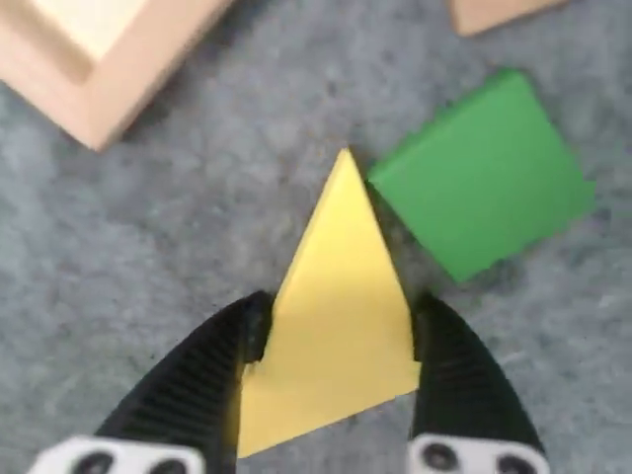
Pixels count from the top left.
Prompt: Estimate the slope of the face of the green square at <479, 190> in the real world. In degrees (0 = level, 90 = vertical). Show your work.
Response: Normal (right, down, forward): [-0.03, 0.43, -0.90]
Up: [-0.01, 0.43, -0.90]
Result: 1°

